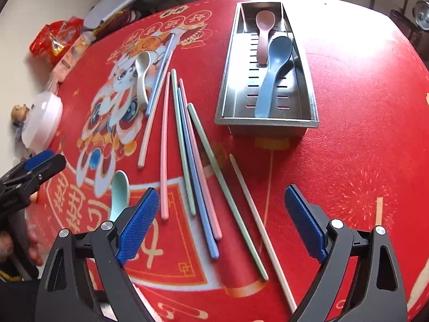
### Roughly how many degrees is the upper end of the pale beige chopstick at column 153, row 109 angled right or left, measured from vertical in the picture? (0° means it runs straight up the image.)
16 degrees right

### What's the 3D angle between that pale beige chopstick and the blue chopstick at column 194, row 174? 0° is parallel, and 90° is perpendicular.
18 degrees

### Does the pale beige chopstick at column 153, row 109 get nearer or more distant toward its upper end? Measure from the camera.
More distant

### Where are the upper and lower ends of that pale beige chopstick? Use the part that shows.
column 172, row 51 and column 140, row 168

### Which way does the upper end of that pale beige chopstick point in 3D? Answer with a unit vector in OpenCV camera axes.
[0.06, -0.95, 0.29]

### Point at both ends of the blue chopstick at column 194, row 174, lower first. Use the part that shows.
column 215, row 259 and column 178, row 87

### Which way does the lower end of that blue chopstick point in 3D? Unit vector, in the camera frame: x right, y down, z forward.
[0.24, 0.90, -0.36]

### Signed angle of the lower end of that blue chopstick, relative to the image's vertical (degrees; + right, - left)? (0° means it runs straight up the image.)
12

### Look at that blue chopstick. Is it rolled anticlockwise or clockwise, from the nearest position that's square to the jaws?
Anticlockwise

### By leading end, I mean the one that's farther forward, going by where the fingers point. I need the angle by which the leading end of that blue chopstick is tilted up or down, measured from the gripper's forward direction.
48 degrees up

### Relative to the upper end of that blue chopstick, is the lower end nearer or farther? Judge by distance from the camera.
Nearer

